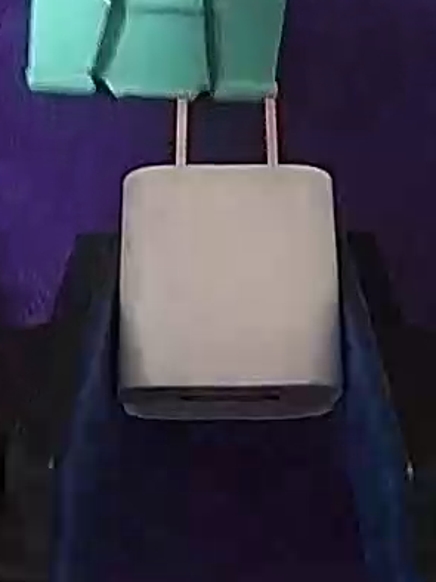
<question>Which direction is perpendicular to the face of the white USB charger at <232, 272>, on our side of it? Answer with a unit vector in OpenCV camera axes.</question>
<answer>x=0.05, y=-0.33, z=-0.94</answer>
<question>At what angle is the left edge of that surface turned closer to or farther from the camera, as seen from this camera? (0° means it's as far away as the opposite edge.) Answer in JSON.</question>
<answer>{"direction": "closer", "degrees": 4}</answer>
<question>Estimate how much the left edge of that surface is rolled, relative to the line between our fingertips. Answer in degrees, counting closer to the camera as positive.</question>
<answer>2</answer>
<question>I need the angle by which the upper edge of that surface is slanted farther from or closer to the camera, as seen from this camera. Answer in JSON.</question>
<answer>{"direction": "farther", "degrees": 20}</answer>
